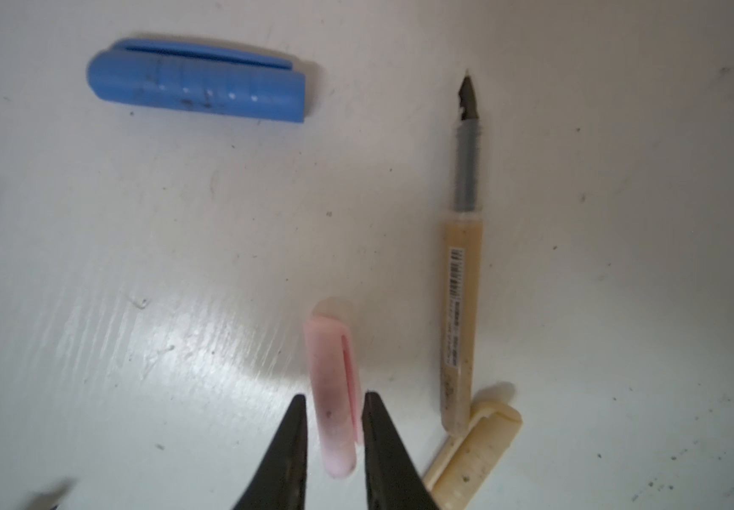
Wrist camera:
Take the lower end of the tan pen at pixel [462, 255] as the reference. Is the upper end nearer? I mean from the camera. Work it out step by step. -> Ends: upper [472, 74]; lower [452, 436]
Axis, lower to upper (right, down, forward): (0.00, -0.98, -0.21)
Result: yes
